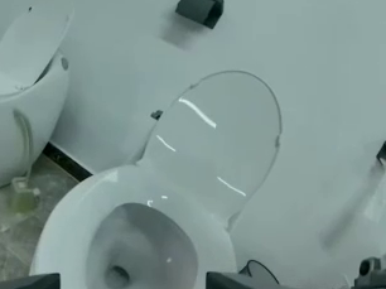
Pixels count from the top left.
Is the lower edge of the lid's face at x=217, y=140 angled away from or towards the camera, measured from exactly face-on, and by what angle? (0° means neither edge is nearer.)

10° towards the camera.

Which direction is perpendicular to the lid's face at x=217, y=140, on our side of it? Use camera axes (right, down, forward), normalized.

(0.04, -0.16, -0.99)

